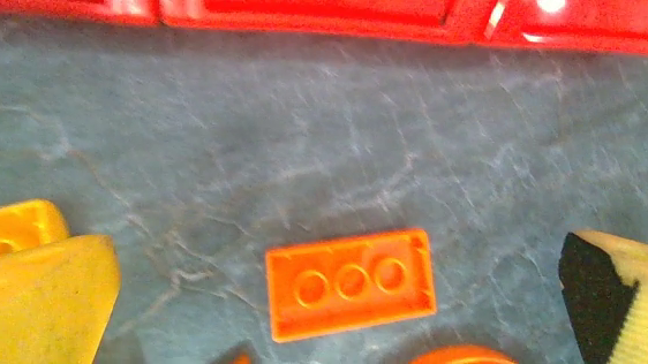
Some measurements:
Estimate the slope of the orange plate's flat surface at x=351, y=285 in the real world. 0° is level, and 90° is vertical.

1 degree

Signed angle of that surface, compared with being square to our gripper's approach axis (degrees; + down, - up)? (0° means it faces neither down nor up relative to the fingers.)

-34

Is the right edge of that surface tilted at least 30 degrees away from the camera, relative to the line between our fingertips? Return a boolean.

false

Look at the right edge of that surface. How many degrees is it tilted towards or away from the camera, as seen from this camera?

away from the camera by 16 degrees

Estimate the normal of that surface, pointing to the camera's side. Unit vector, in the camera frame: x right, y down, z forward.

x=0.21, y=0.06, z=-0.97

